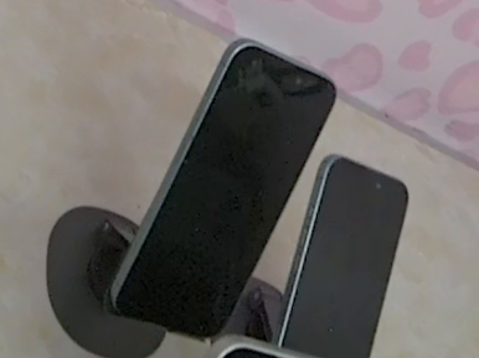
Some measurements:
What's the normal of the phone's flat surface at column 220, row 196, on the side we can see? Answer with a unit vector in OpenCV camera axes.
[0.41, 0.46, -0.79]
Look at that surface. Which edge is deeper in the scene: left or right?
The right edge.
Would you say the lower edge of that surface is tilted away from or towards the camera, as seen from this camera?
Away from the camera.
